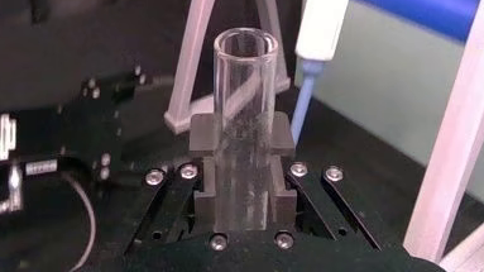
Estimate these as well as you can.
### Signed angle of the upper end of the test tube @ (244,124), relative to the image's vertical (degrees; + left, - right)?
-1

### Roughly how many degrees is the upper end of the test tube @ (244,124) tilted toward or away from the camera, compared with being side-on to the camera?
toward the camera by 32 deg

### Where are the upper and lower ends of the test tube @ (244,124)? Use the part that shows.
(246,28) and (242,232)

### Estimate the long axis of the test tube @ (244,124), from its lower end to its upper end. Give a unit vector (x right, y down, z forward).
x=0.03, y=-0.85, z=-0.53

